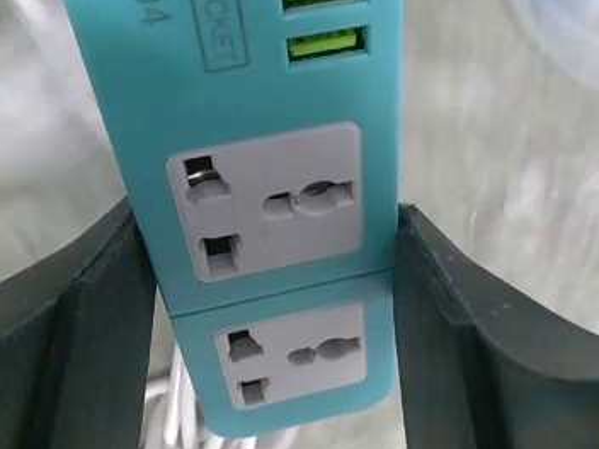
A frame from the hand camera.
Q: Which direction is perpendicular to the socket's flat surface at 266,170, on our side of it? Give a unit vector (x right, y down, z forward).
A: x=0.21, y=0.68, z=-0.70
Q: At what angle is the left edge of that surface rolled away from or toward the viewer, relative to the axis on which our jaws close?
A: toward by 14 degrees
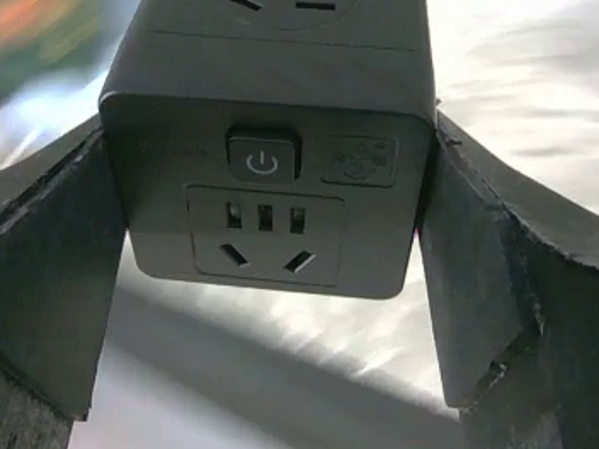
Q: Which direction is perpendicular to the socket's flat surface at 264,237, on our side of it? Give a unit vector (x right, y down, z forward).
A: x=-0.11, y=0.80, z=-0.59
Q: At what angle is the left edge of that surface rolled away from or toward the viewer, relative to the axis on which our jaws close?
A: away by 6 degrees
